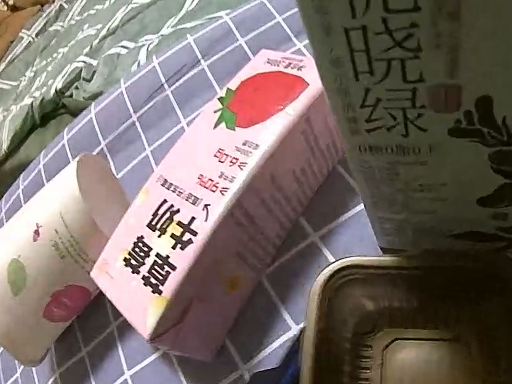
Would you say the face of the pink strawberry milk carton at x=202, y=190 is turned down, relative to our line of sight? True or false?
false
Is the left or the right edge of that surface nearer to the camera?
right
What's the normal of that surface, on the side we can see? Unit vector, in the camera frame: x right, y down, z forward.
(-0.41, -0.52, -0.74)
